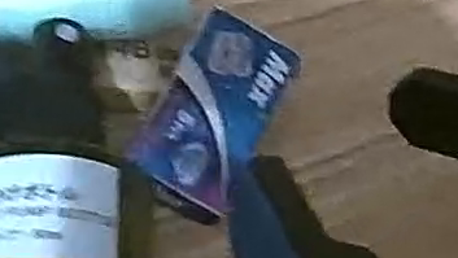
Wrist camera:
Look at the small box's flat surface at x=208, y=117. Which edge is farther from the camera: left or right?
The right edge.

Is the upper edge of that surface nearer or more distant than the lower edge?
More distant.

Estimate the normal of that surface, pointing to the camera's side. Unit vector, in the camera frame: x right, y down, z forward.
(0.33, -0.26, -0.91)

